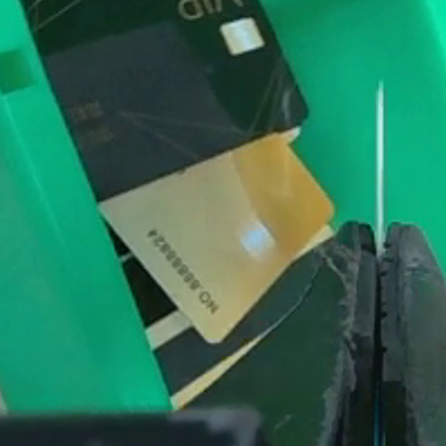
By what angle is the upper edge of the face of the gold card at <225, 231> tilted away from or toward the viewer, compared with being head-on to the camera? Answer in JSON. {"direction": "away", "degrees": 12}
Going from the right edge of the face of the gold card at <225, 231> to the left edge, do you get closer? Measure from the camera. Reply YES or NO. YES
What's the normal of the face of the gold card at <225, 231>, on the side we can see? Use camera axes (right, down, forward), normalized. x=0.56, y=-0.18, z=-0.81
